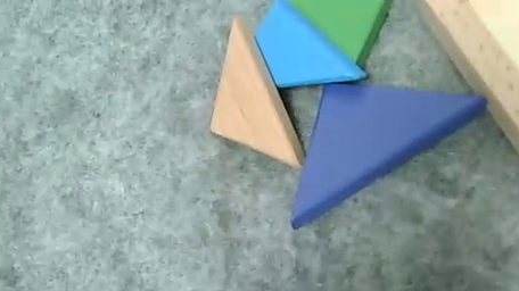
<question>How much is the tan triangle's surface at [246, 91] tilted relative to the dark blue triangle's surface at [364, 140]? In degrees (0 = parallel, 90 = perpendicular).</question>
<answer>9°</answer>
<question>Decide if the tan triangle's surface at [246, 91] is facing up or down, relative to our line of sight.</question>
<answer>up</answer>
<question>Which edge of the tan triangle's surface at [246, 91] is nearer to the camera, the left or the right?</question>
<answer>the right edge</answer>
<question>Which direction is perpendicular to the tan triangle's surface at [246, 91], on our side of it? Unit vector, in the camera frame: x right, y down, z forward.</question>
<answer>[-0.39, -0.35, -0.85]</answer>
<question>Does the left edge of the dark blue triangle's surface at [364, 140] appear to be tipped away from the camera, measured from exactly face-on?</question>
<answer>yep</answer>
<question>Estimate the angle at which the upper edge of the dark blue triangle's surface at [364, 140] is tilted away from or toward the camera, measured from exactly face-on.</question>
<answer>30° away from the camera</answer>
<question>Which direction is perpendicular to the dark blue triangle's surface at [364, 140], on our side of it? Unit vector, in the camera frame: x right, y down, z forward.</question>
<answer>[-0.33, -0.49, -0.81]</answer>
